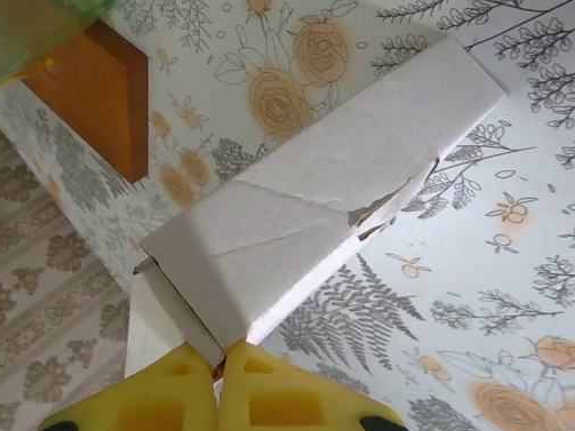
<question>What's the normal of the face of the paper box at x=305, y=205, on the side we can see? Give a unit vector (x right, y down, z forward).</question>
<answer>x=0.29, y=-0.41, z=-0.86</answer>
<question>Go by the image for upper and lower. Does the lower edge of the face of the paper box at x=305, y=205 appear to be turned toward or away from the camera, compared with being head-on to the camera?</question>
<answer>toward</answer>
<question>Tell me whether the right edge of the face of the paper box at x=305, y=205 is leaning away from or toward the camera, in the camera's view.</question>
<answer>away</answer>
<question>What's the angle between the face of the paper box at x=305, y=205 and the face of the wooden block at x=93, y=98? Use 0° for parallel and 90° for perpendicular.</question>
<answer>85°</answer>
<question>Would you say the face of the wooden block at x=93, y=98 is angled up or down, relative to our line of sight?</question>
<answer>down</answer>
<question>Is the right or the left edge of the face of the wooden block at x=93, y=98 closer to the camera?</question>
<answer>right</answer>
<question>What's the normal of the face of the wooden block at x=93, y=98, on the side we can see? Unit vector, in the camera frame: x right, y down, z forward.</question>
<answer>x=-0.60, y=0.56, z=-0.57</answer>
